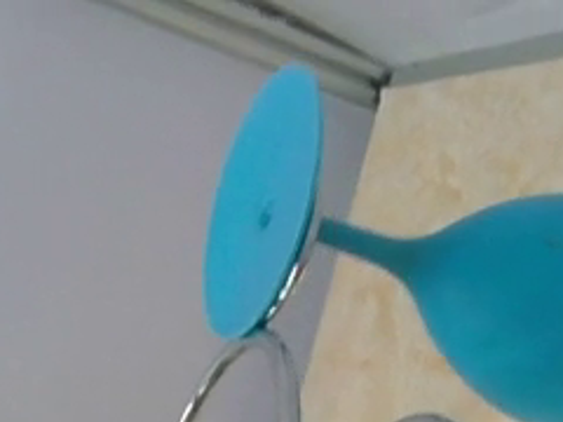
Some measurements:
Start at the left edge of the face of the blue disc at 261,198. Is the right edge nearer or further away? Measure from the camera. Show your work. Normal (right, down, forward): (-0.89, -0.25, -0.38)
Result: Nearer.
